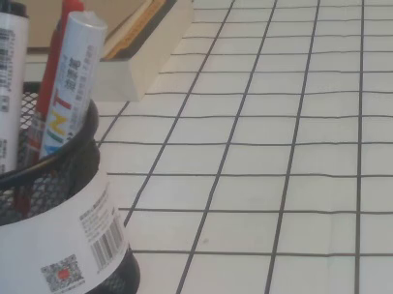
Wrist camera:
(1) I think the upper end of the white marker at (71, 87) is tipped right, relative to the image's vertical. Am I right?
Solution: yes
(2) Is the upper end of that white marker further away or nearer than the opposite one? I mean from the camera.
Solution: nearer
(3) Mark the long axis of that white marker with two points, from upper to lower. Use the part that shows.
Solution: (91, 11) and (52, 161)
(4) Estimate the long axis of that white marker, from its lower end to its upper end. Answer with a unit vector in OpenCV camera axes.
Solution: (0.34, -0.84, -0.42)
